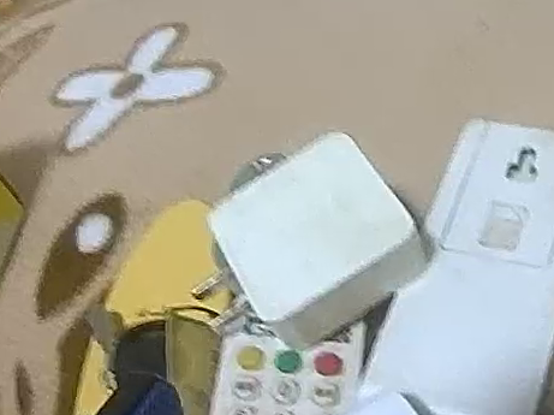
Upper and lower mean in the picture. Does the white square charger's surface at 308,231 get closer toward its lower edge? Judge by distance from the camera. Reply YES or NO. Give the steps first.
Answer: Normal (right, down, forward): [-0.30, -0.47, -0.83]
Result: YES
